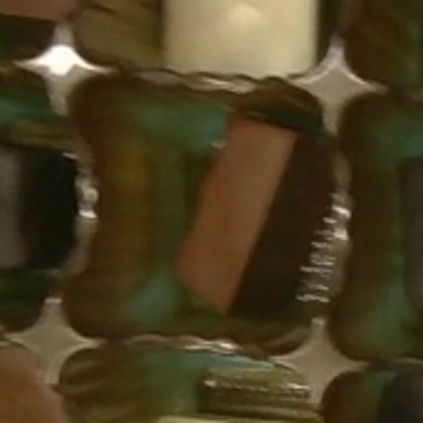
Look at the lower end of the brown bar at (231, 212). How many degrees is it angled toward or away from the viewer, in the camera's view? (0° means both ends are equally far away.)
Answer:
away by 10 degrees
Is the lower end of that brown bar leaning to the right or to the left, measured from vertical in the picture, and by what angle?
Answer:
left by 22 degrees
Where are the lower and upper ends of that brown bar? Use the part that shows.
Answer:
(195, 302) and (267, 121)
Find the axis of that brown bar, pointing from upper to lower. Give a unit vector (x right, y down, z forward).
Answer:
(-0.36, 0.92, 0.18)
